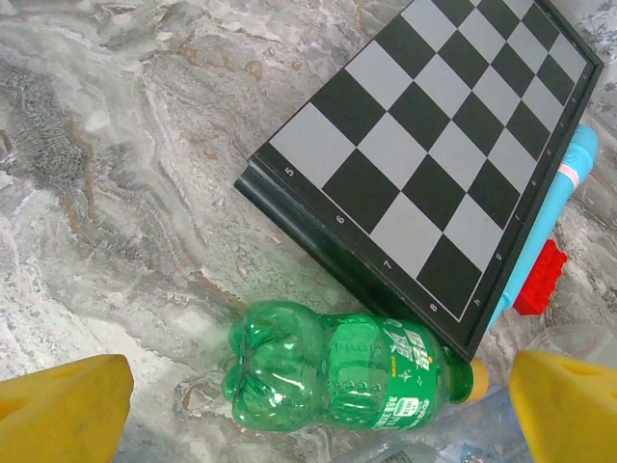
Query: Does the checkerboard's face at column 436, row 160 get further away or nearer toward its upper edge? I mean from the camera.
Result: Further away
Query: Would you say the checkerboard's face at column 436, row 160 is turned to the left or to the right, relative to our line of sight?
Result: Right
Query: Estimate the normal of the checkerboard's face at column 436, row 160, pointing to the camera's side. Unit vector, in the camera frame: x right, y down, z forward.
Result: x=0.38, y=-0.23, z=-0.90
